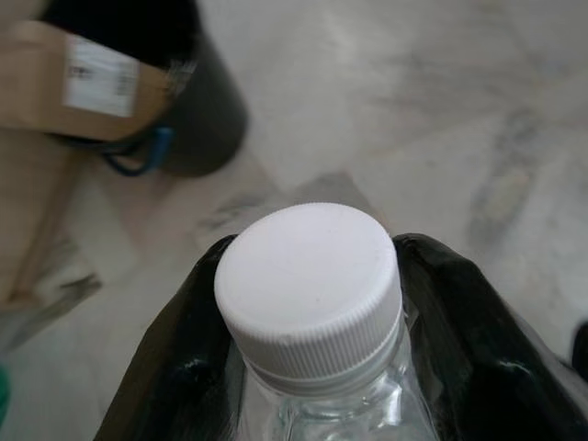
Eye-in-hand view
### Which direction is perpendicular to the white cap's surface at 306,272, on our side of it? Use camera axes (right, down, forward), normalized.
x=-0.13, y=-0.76, z=-0.63

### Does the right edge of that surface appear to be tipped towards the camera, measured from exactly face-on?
Yes

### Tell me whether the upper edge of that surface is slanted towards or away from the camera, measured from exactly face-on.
Away

